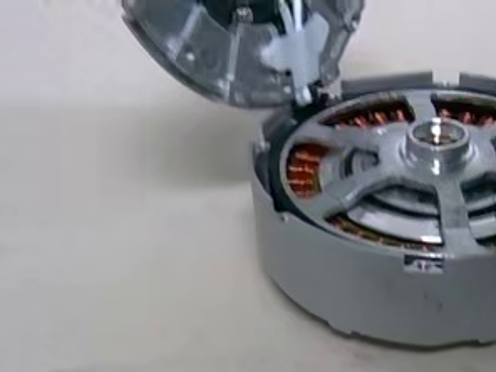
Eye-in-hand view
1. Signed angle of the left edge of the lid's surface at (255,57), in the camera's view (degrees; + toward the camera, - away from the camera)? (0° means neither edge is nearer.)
20
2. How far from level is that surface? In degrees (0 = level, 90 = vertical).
71°
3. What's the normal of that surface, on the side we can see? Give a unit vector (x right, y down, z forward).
(0.34, 0.12, -0.93)
